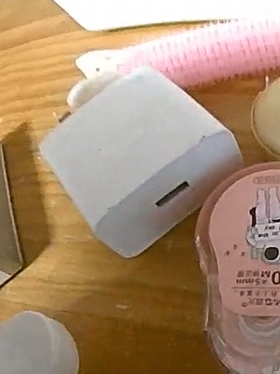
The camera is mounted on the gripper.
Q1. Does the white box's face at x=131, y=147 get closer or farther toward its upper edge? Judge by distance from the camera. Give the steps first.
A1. Normal (right, down, forward): (-0.41, -0.50, -0.76)
Result: farther

